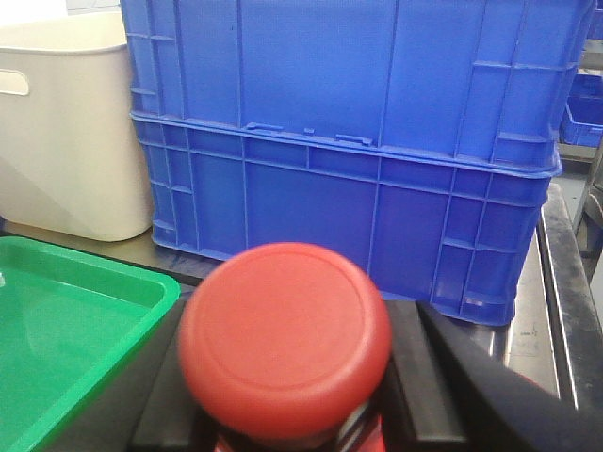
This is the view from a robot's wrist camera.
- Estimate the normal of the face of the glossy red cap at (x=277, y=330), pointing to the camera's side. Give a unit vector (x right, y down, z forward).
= (0.01, -0.71, -0.70)
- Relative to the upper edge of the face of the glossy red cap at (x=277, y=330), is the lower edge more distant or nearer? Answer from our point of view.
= nearer
